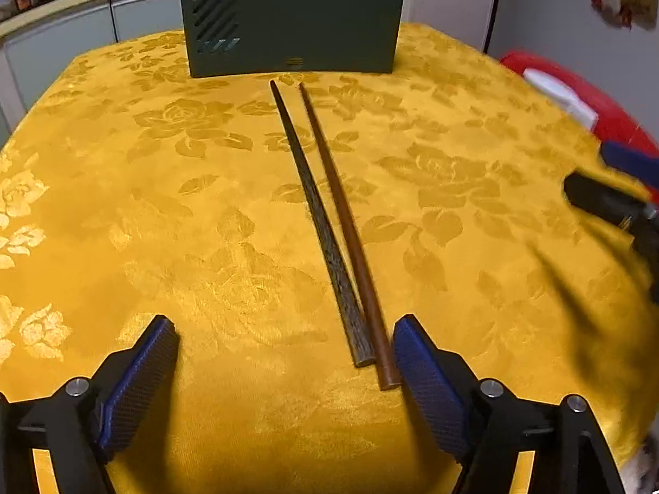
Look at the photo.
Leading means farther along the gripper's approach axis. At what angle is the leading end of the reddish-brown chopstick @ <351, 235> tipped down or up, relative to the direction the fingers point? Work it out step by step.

Ends: upper <300, 83>; lower <391, 389>
Axis, lower to upper (right, down, forward): (-0.18, -0.76, 0.63)
Fingers: (-0.15, -0.30, 0.94)
Result: Up by 32°.

